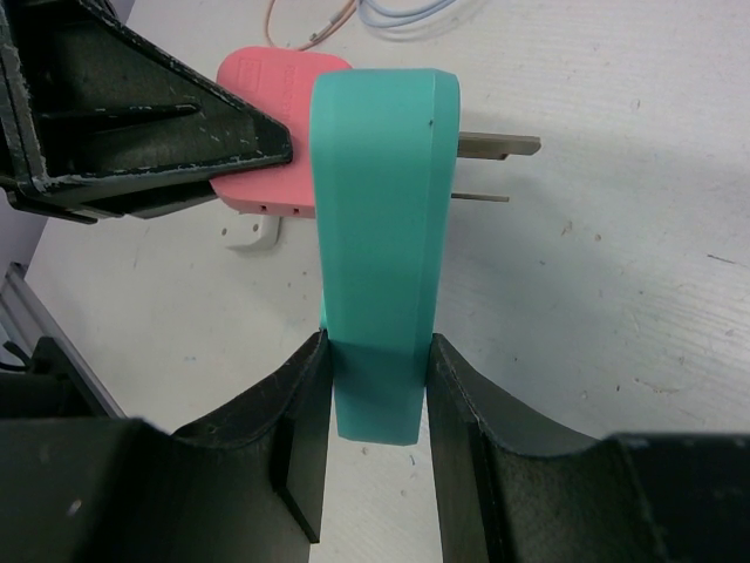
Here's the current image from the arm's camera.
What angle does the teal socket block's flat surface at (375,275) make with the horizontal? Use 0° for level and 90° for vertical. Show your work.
Normal (right, down, forward): [-0.05, 0.67, -0.74]
Up: [-0.57, -0.22, -0.79]
Result: 62 degrees.
